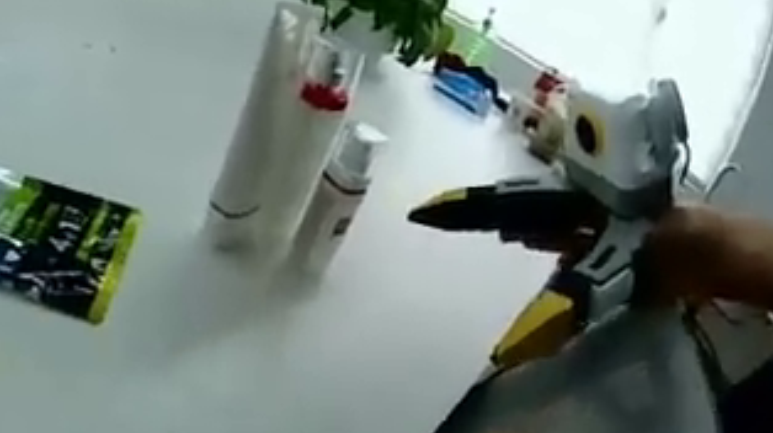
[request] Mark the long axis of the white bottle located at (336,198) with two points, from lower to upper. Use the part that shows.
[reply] (302,269) and (368,125)
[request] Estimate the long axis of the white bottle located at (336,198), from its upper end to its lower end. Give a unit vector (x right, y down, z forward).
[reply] (-0.44, 0.82, 0.36)
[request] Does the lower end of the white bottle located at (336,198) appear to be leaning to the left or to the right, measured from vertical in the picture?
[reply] Left.
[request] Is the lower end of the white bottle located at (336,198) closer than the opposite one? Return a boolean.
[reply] False
